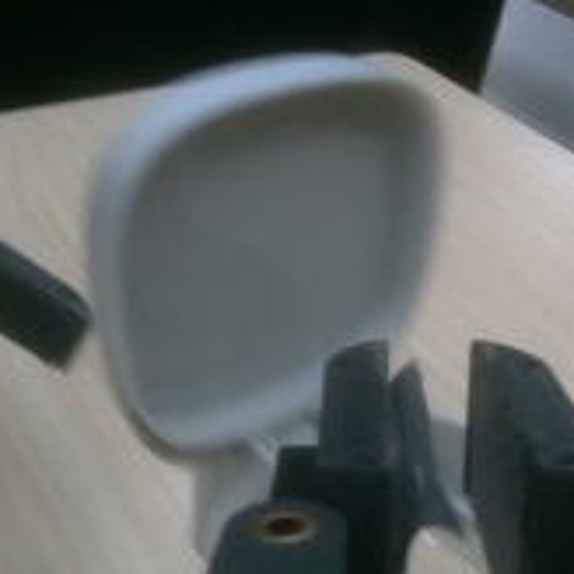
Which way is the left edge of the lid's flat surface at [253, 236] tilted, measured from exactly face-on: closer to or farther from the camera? closer
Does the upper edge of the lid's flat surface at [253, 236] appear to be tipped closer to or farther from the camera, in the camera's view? closer
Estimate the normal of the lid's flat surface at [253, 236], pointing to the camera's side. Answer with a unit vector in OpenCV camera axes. x=0.58, y=0.60, z=-0.56
